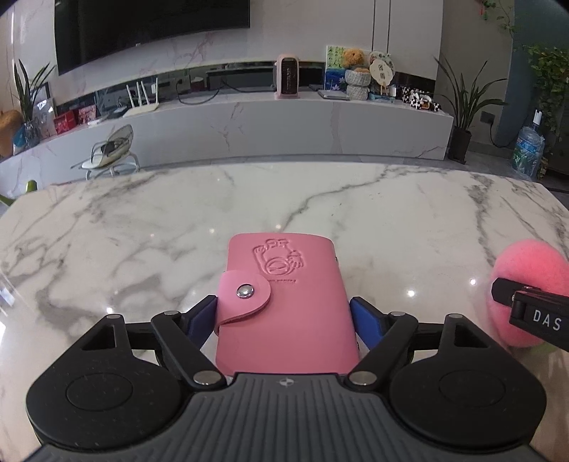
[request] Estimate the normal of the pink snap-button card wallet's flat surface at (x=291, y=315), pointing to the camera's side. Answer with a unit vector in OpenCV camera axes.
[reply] x=0.01, y=-0.75, z=-0.66
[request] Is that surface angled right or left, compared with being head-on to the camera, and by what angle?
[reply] 2 degrees right
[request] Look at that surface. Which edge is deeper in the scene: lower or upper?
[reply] the upper edge
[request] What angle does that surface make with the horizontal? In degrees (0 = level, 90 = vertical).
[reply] 3 degrees
